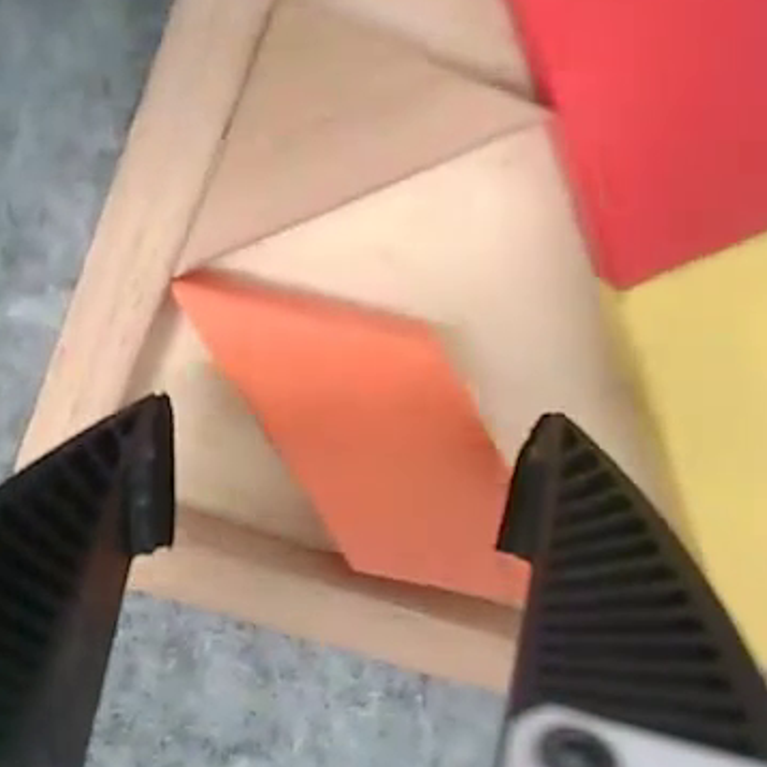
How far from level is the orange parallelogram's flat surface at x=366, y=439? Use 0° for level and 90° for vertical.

2 degrees

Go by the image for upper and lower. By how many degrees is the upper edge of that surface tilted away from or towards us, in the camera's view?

28 degrees towards us

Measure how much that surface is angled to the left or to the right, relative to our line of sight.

9 degrees to the right

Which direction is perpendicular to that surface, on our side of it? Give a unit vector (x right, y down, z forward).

(0.16, 0.42, -0.89)

